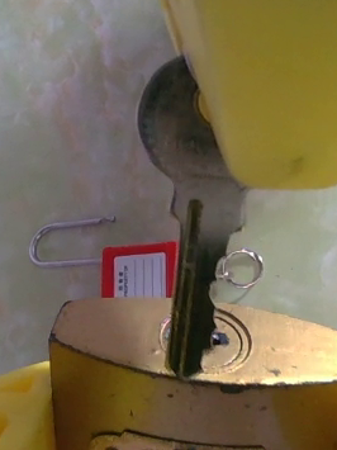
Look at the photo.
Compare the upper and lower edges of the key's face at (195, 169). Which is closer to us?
The upper edge
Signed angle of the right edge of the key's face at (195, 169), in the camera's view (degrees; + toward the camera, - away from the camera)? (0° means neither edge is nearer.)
3
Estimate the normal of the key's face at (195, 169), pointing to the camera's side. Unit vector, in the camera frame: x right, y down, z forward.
(-0.10, 0.31, -0.95)
